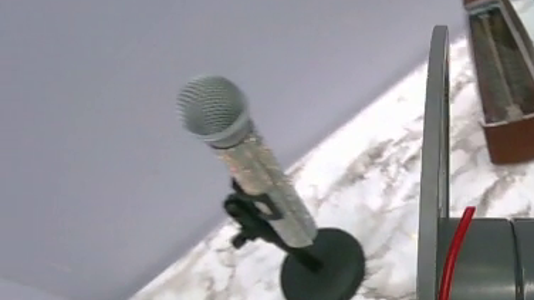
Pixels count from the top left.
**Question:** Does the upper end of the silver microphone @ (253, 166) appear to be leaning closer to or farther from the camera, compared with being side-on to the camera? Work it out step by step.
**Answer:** Ends: upper (192, 80); lower (309, 245)
Axis, lower to upper (right, down, forward): x=-0.35, y=-0.57, z=-0.74
Result: closer to the camera

